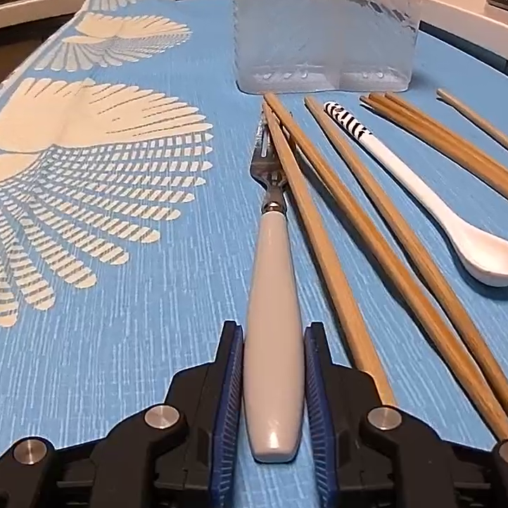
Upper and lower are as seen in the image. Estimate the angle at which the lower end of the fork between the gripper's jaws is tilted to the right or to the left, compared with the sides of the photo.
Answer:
1 degree right
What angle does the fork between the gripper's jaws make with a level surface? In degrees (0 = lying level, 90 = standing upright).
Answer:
4 degrees
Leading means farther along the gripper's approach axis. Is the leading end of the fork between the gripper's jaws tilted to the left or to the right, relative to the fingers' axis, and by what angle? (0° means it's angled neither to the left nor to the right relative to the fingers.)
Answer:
1 degree left
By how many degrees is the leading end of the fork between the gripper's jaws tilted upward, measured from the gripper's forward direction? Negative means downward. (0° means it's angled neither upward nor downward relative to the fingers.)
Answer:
18
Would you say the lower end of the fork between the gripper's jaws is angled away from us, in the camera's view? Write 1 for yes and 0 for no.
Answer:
0
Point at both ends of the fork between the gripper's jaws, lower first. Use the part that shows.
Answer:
(x=276, y=464) and (x=269, y=119)
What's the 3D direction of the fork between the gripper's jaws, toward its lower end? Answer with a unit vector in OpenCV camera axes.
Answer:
x=-0.02, y=0.61, z=-0.80
